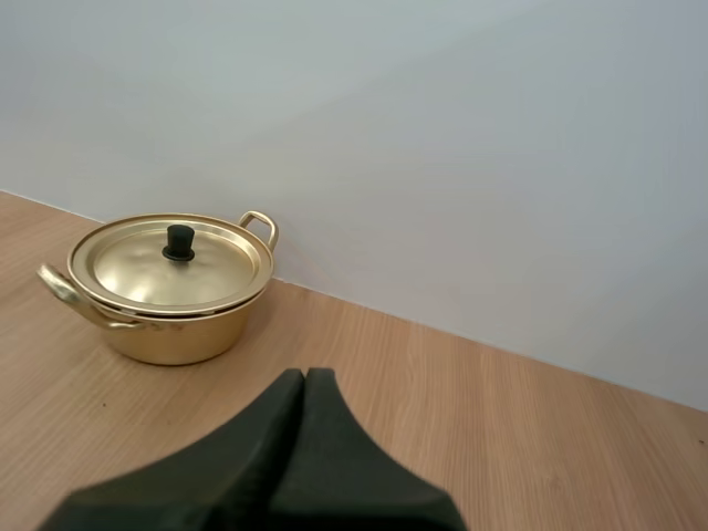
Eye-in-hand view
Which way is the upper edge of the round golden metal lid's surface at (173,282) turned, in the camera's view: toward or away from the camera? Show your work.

Normal (right, down, forward): x=0.23, y=-0.84, z=-0.49
Result: Away.

